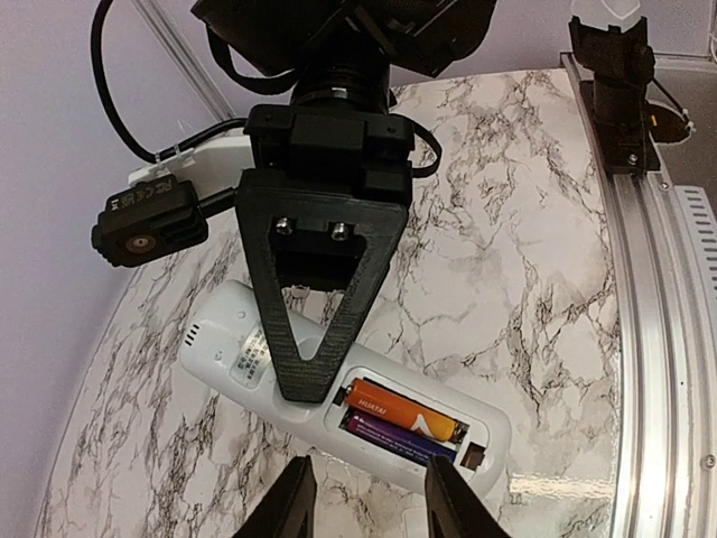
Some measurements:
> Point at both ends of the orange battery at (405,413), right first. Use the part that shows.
(463,436) and (348,388)
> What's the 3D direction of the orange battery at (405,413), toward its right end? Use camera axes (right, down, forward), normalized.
[0.91, 0.41, -0.09]
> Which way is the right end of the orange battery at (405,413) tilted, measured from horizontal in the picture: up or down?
down
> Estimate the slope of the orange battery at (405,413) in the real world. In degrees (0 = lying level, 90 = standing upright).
30°
